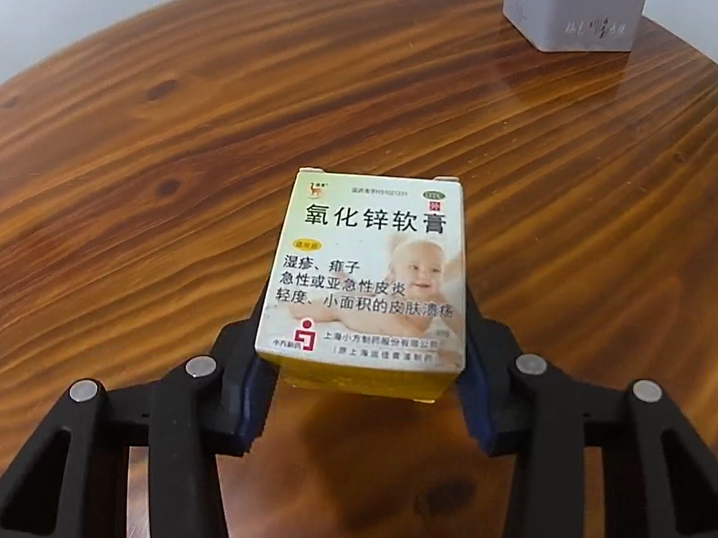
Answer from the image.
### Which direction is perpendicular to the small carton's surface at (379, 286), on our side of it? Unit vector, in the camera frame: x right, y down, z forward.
x=0.03, y=-0.42, z=-0.91

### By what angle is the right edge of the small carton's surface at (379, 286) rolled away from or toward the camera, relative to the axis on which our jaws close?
away from the camera by 2°

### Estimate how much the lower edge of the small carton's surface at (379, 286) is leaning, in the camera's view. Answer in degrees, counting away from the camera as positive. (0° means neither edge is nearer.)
-22

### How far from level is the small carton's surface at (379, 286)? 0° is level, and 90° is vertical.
8°

